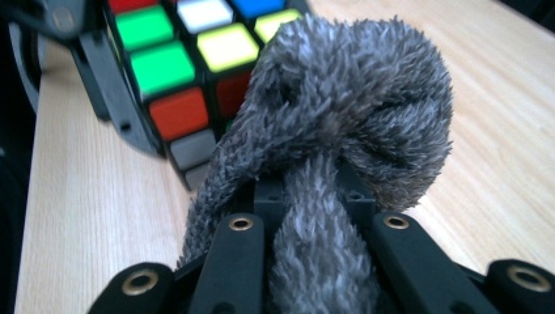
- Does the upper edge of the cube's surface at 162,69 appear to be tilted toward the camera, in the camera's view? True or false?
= false
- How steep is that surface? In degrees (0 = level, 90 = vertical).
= 6°
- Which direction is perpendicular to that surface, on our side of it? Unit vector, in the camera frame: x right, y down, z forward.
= x=0.11, y=-0.49, z=-0.86
